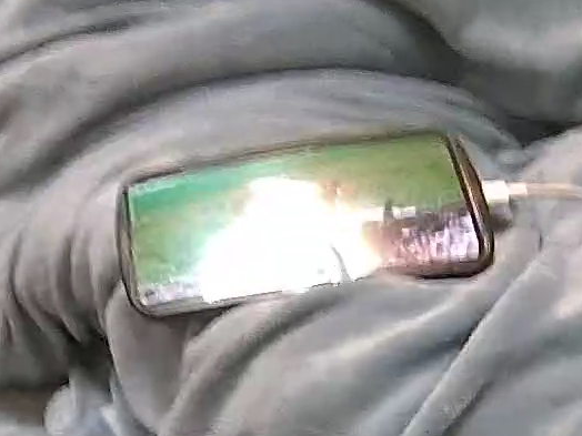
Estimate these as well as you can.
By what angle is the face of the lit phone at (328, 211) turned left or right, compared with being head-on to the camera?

4° left.

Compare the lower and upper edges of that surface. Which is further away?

Upper.

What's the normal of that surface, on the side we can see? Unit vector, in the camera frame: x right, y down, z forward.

(-0.10, -0.58, -0.81)

